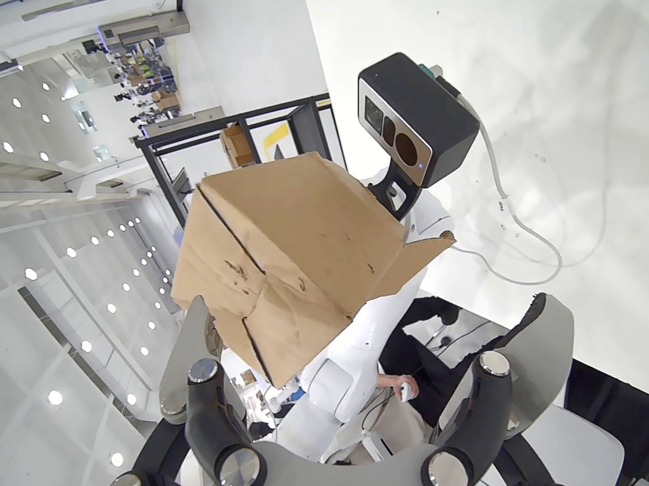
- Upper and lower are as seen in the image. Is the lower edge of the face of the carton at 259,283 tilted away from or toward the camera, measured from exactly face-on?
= away from the camera
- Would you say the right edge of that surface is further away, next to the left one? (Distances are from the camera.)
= no
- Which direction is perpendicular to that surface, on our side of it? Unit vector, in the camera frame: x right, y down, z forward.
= (-0.45, 0.36, -0.82)
